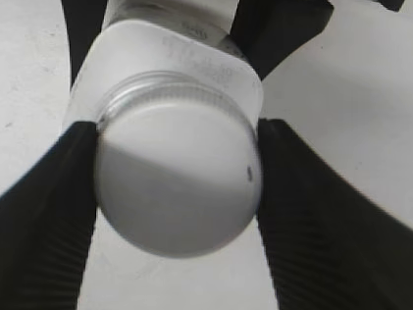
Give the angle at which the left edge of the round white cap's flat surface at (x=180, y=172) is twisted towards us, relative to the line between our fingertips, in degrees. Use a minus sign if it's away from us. -3
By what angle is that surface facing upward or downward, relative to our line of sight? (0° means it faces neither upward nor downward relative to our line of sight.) down by 22°
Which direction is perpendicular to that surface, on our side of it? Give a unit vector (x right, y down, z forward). x=0.03, y=0.35, z=-0.94
